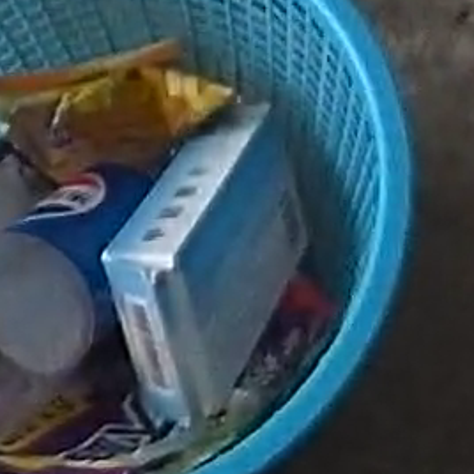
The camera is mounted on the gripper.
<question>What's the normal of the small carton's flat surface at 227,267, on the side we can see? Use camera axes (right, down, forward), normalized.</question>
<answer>(0.89, -0.05, -0.46)</answer>
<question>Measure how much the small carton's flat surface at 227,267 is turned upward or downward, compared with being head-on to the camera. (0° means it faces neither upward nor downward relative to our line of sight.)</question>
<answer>3° up</answer>
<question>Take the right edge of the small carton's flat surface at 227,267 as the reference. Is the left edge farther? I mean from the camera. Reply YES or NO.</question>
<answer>NO</answer>
